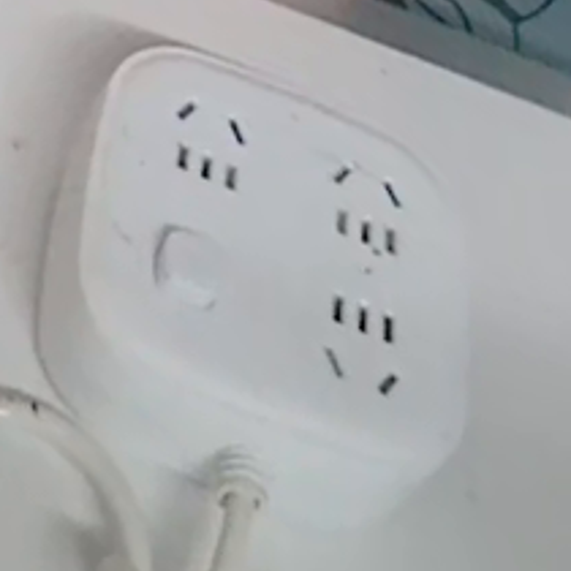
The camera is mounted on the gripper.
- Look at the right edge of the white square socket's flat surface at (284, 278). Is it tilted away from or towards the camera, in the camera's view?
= away
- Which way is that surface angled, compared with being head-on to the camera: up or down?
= up
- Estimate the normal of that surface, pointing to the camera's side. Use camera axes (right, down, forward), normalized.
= x=0.44, y=-0.54, z=-0.72
